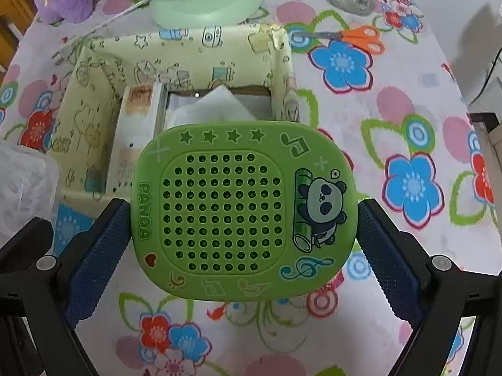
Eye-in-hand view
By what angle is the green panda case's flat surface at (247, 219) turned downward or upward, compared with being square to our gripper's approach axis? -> up by 31 degrees
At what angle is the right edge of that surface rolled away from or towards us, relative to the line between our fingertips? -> towards by 1 degree
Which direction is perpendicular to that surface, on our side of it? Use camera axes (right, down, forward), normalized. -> x=0.01, y=-0.06, z=-1.00
